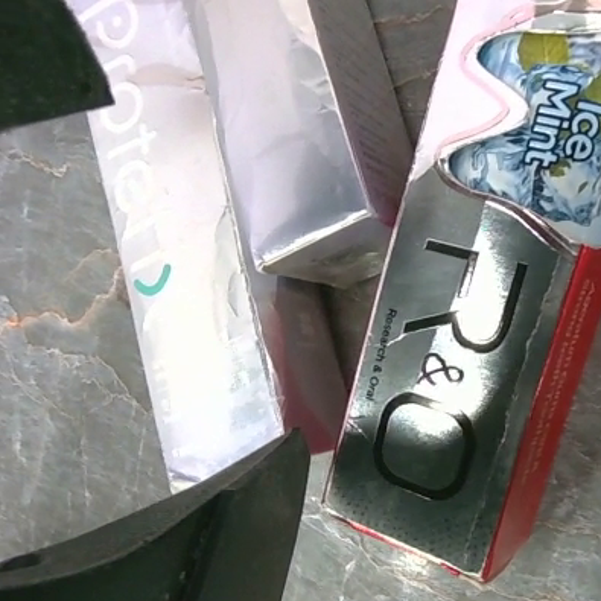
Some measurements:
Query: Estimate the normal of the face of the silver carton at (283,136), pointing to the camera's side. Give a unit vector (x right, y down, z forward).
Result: [-0.57, -0.07, -0.82]
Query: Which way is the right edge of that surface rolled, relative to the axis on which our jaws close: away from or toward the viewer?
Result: Toward the viewer
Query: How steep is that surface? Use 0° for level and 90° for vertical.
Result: 1°
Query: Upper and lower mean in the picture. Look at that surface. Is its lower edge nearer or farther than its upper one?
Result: Nearer
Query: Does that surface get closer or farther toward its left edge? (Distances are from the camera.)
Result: Farther
